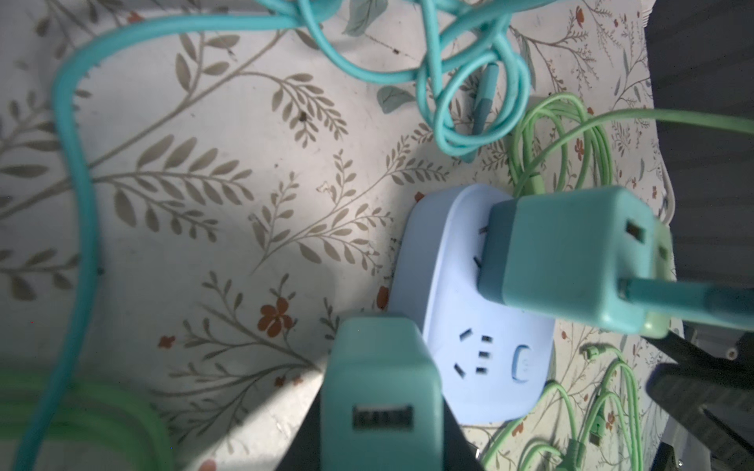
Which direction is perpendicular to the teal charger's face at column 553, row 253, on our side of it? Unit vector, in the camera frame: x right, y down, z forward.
[-0.84, -0.28, -0.46]
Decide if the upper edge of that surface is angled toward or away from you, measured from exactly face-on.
away from me
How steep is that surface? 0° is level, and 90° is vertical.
88°
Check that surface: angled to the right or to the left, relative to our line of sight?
to the left
